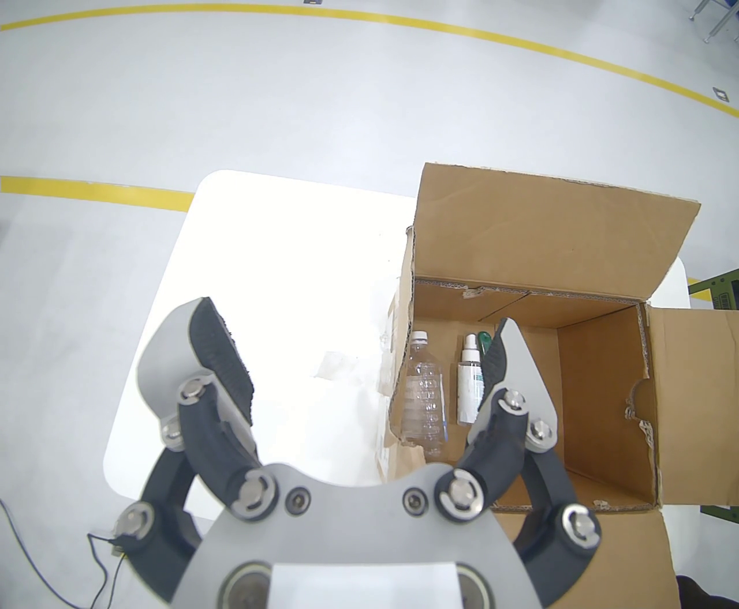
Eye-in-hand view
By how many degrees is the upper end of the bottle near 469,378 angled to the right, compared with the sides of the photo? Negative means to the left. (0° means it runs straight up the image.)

3

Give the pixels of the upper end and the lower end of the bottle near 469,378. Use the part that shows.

472,334 and 466,424

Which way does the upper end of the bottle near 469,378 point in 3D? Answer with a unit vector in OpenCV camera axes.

[0.15, -0.95, 0.28]

